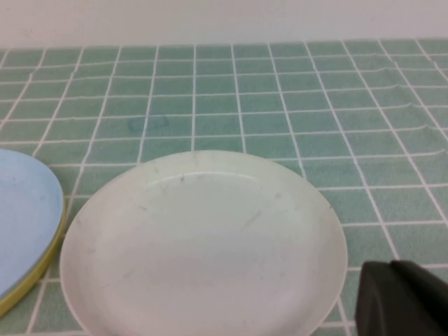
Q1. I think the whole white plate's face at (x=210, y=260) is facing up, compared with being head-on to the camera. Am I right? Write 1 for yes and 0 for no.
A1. 1

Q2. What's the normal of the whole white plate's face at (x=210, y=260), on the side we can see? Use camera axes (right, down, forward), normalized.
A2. x=0.01, y=-0.75, z=-0.66

